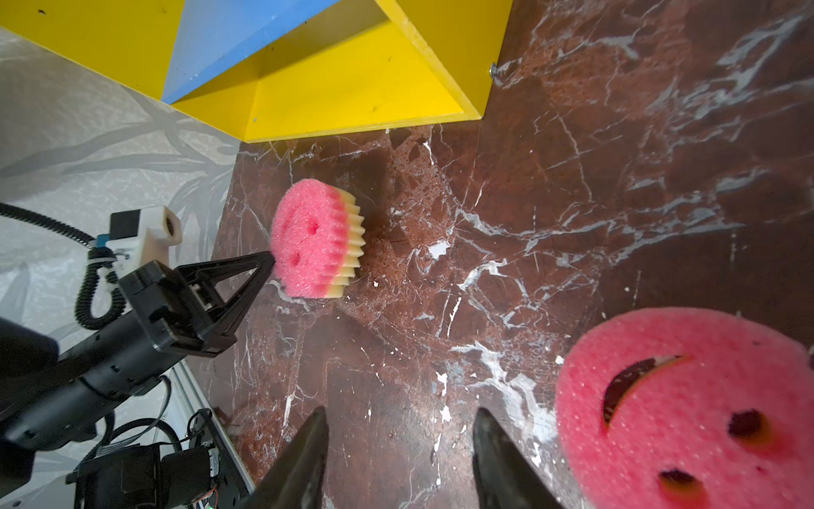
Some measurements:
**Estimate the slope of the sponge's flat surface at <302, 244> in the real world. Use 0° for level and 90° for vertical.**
5°.

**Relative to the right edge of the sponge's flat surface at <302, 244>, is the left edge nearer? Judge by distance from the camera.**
No.

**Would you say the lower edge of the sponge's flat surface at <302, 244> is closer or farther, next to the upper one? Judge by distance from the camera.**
Closer.

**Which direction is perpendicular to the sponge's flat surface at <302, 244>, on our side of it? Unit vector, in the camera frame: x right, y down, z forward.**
(-0.57, -0.11, -0.82)

